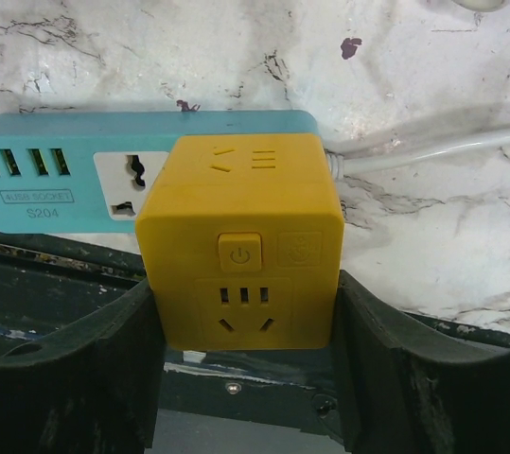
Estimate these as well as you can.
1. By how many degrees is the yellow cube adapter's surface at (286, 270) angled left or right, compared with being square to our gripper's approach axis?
2 deg right
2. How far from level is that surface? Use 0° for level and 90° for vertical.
2 deg
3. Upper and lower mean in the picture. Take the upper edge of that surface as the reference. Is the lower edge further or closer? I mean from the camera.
further
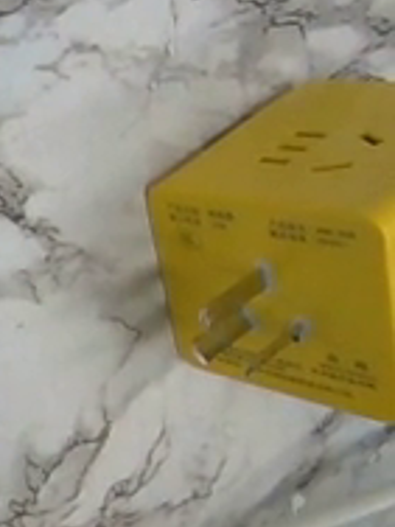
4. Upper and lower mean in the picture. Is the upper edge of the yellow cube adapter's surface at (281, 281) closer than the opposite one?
yes
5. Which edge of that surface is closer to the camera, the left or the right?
right
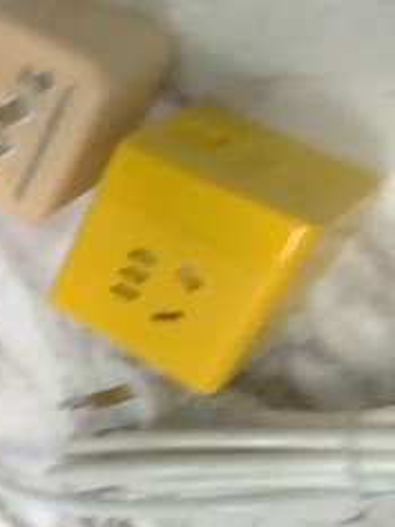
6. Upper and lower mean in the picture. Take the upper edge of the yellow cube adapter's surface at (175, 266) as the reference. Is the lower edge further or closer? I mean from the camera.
further
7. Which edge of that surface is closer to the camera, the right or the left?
right
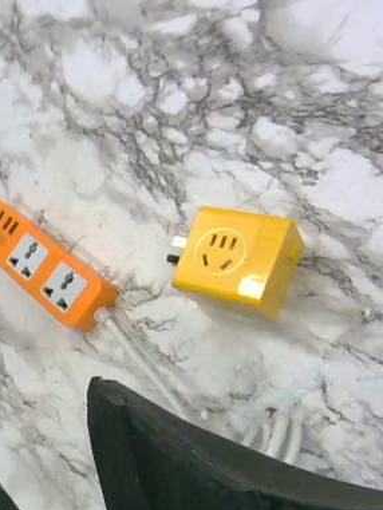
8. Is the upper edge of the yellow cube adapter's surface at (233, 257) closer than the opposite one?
no
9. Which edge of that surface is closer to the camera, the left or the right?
right
